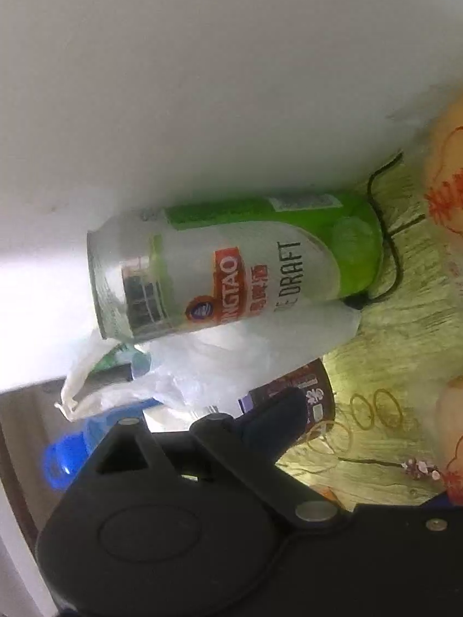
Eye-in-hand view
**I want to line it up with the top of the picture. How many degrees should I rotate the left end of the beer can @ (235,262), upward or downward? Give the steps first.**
Ends: left (92,291); right (382,239)
Result: Turn it 10 degrees upward

